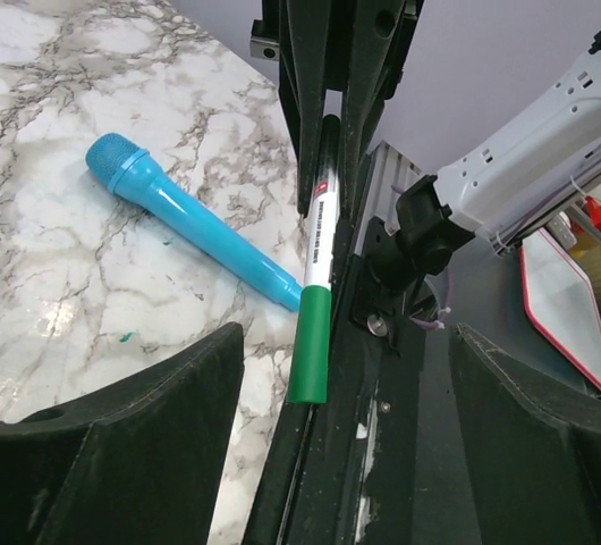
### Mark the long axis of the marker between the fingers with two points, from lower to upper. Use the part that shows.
column 307, row 403 and column 333, row 116

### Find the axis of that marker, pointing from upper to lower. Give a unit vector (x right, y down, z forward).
(-0.10, 0.81, -0.57)

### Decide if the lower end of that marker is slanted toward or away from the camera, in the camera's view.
toward

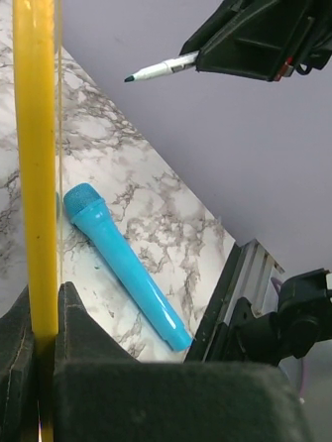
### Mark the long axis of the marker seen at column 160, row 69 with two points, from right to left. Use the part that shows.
column 198, row 58 and column 124, row 80

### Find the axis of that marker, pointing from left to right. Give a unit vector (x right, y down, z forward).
(0.75, -0.36, 0.55)

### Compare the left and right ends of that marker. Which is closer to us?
left

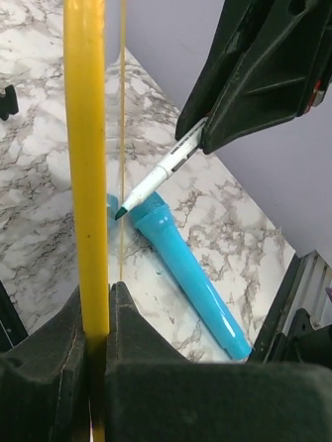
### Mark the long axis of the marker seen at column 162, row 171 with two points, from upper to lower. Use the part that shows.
column 211, row 121 and column 115, row 218

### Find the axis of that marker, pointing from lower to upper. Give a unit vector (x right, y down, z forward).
(0.61, -0.67, 0.42)

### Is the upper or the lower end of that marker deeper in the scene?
upper

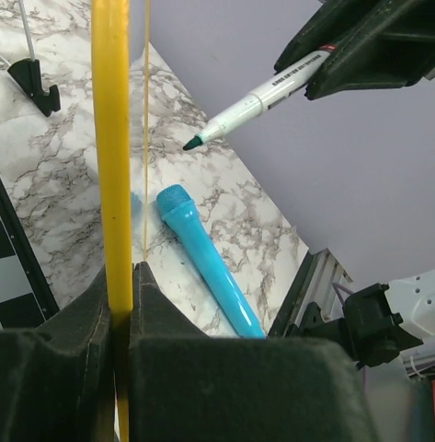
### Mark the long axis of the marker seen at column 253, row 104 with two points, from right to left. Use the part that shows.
column 336, row 49 and column 183, row 150

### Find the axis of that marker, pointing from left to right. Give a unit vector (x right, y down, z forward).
(0.71, -0.55, 0.45)

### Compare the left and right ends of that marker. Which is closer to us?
left

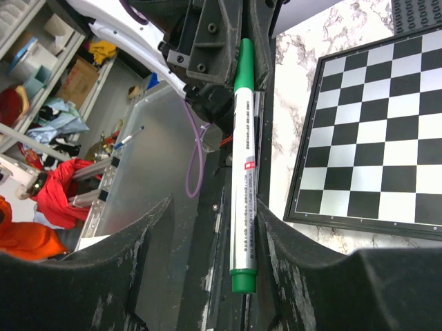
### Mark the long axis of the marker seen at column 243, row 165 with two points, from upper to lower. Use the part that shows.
column 244, row 38 and column 242, row 292

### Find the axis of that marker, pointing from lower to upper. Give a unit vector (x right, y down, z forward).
(0.05, -0.88, 0.47)

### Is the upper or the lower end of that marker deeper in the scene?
upper

